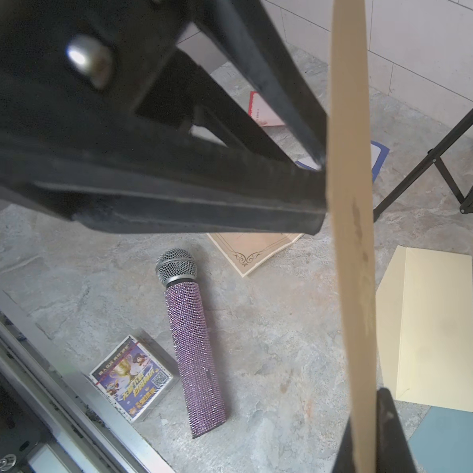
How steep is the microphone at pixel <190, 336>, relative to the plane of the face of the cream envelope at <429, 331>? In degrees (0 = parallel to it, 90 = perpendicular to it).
4 degrees.
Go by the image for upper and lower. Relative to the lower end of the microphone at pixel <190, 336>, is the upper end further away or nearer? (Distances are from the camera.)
Further away.
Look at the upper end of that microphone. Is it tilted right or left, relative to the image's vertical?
Left.
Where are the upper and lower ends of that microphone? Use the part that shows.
<173, 248> and <209, 431>
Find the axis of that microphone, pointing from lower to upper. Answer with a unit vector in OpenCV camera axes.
[-0.22, -0.83, 0.51]
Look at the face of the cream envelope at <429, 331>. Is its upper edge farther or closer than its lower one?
Farther.
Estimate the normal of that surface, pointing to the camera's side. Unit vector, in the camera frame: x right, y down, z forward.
[-0.34, -0.49, -0.80]
